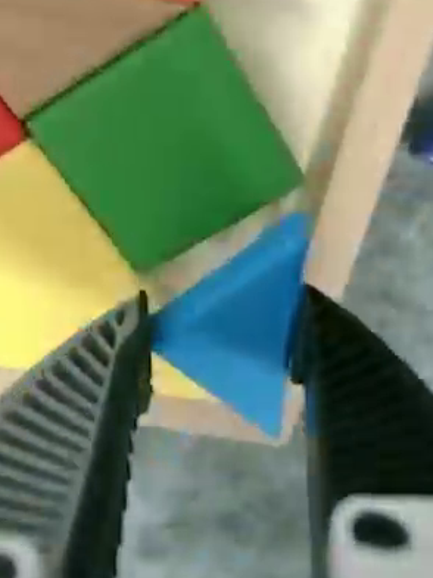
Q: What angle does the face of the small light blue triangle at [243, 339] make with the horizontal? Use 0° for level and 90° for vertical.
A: 3°.
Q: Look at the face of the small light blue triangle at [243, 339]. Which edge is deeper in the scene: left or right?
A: Right.
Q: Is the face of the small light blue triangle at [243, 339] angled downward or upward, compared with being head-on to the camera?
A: Down.
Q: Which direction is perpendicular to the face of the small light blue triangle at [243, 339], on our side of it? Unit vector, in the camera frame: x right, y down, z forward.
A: x=0.10, y=0.59, z=-0.80
